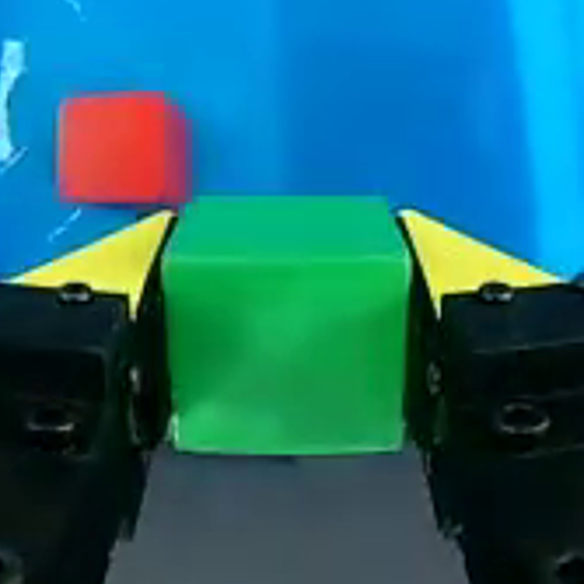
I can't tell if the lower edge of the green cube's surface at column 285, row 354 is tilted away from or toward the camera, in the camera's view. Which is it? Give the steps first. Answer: Normal (right, down, forward): [-0.01, 0.38, -0.92]
Result: Away from the camera.
